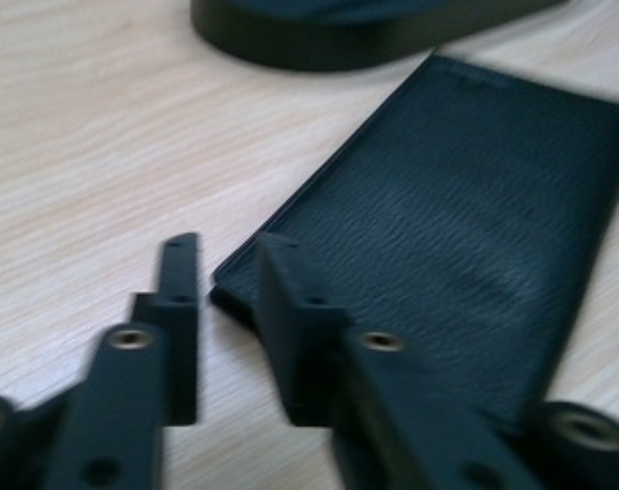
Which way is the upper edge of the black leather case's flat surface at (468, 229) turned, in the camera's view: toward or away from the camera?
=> away
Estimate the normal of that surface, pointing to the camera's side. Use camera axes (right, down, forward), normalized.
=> (0.11, -0.63, -0.77)
